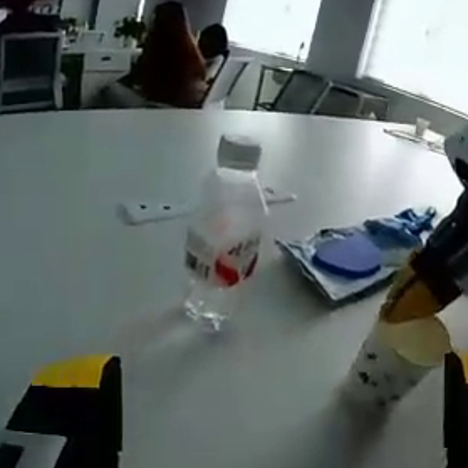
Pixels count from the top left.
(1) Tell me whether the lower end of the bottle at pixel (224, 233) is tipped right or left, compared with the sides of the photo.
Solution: Left.
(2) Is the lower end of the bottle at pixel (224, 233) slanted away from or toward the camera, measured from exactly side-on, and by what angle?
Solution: Away from the camera by 25 degrees.
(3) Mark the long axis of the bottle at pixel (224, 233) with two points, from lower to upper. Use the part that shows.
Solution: (208, 329) and (244, 136)
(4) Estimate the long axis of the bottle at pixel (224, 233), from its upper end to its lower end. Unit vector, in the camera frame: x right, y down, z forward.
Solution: x=-0.18, y=0.90, z=0.39
